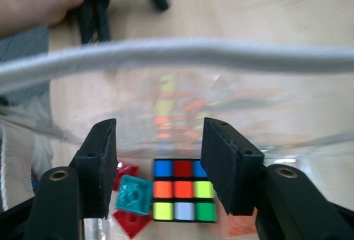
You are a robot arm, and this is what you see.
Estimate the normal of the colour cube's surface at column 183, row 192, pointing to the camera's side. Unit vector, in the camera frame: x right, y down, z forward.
(0.07, -0.28, -0.96)

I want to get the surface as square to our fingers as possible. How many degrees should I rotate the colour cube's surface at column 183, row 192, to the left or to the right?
Turn it 7° to the right

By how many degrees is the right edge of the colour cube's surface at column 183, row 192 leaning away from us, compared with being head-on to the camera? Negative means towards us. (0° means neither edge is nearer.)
5

